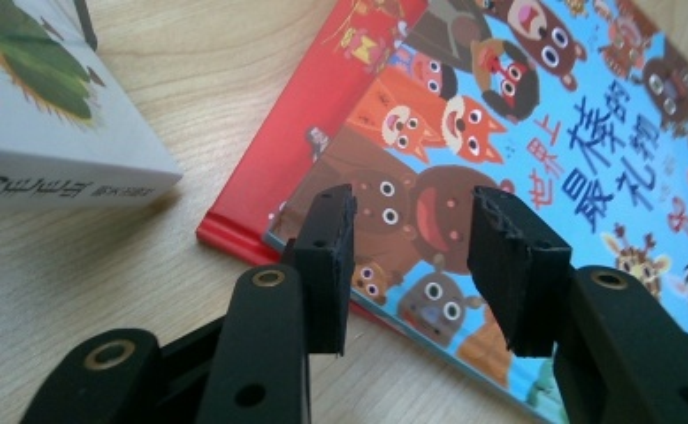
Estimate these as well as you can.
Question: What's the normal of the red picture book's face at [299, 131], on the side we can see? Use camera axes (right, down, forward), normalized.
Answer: (0.33, -0.25, -0.91)

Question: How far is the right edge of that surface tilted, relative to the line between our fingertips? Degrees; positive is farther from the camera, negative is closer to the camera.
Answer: 24

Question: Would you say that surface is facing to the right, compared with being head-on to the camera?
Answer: yes

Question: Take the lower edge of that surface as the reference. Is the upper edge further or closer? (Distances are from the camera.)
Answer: further

